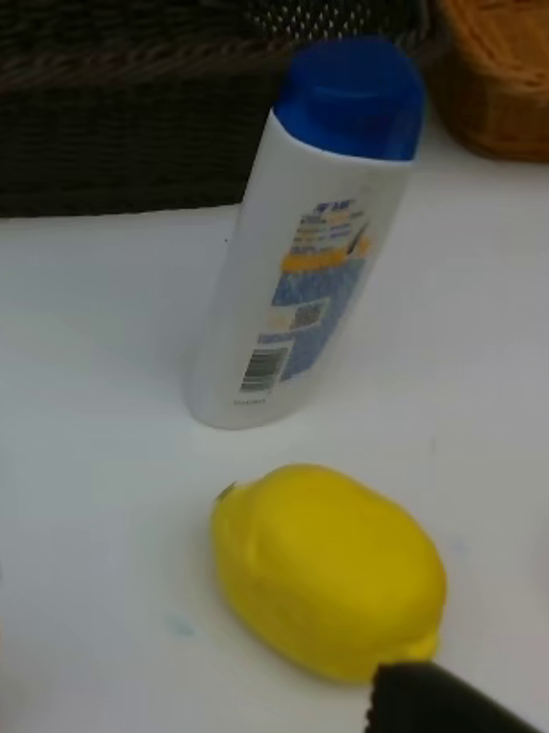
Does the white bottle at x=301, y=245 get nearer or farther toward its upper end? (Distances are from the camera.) nearer
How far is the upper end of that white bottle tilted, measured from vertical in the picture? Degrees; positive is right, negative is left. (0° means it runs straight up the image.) 20
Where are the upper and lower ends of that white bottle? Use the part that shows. x=378, y=38 and x=232, y=433
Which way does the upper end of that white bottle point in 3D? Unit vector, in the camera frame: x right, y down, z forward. (0.23, -0.63, -0.74)
